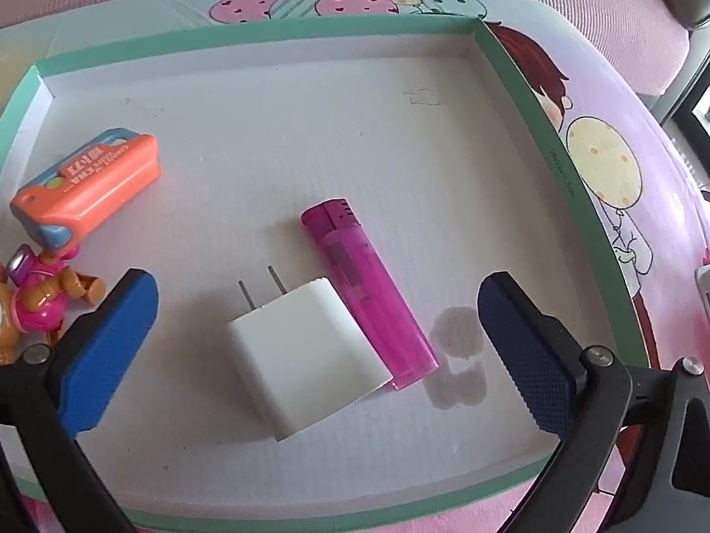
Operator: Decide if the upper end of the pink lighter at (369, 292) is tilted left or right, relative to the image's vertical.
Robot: Left
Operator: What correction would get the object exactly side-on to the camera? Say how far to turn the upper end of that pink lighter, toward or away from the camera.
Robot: Turn it 10° toward the camera
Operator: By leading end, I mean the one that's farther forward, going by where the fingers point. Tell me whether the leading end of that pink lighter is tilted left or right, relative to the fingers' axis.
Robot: Left
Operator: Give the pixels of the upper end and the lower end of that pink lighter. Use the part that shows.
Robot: (319, 202) and (420, 380)
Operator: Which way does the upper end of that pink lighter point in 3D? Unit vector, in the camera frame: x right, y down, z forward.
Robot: (-0.48, -0.85, 0.23)
